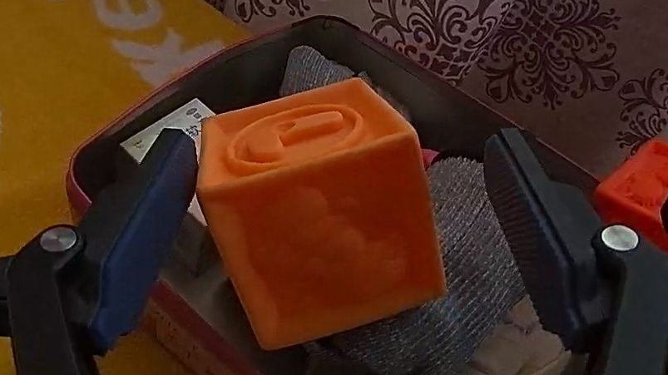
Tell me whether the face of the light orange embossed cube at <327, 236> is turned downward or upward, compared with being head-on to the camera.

downward

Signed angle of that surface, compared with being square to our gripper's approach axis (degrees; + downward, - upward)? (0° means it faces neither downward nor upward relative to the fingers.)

-12

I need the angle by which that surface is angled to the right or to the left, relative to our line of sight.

9° to the right

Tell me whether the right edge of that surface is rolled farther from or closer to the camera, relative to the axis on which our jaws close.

farther from the camera

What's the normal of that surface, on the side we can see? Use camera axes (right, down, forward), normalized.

x=0.15, y=0.41, z=-0.90

